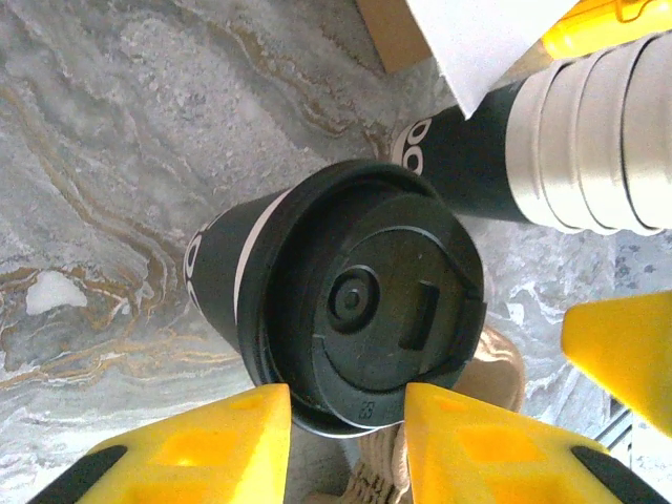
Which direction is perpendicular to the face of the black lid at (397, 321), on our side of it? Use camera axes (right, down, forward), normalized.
x=0.62, y=0.15, z=-0.77
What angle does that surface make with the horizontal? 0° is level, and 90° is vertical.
5 degrees
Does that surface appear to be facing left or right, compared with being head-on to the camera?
Right
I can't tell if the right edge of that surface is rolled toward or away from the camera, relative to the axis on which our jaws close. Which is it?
Away
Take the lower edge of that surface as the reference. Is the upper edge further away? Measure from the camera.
No
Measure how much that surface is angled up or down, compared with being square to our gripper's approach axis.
Up by 14 degrees
